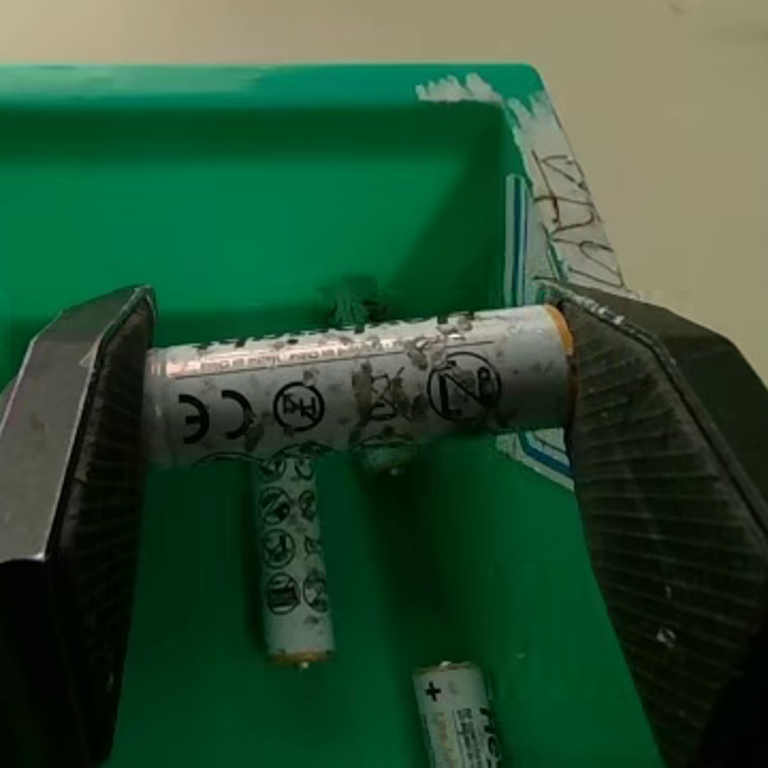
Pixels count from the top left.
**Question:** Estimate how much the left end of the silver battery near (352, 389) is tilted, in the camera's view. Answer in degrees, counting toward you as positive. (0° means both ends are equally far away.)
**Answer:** 10

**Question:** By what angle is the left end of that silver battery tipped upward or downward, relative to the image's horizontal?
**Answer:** Down by 8 degrees.

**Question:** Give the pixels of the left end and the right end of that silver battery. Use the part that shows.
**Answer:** (145, 417) and (573, 358)

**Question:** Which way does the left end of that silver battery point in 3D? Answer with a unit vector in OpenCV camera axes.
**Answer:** (-0.97, 0.15, -0.20)

